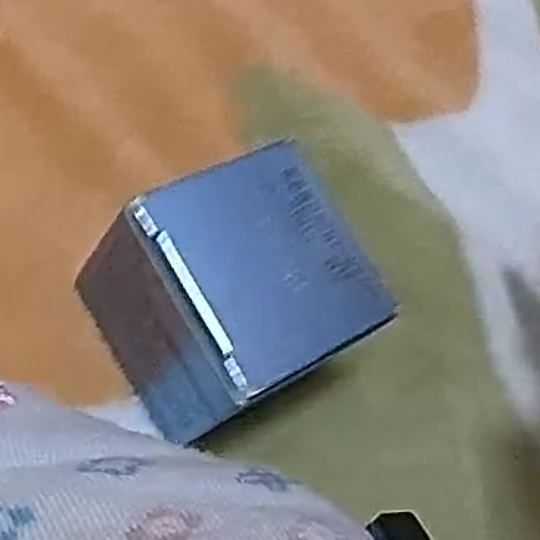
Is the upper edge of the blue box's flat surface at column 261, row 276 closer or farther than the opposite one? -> farther
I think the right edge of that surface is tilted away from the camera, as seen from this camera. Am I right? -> yep
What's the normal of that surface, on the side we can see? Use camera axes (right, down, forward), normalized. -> x=0.43, y=-0.39, z=-0.82
